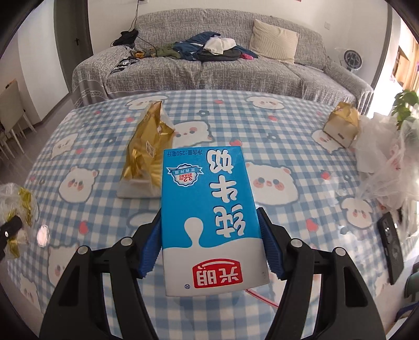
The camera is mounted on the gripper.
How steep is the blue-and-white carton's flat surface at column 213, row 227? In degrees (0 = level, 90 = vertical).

6°.

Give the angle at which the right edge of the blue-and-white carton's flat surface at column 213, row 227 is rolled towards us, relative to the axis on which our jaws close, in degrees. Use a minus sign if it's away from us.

-2

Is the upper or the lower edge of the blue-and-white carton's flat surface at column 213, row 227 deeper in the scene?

Upper.

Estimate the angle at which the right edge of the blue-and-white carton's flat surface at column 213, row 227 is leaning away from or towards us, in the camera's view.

2° away.

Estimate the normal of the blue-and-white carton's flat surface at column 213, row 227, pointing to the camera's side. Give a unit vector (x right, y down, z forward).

(0.02, -0.54, -0.84)

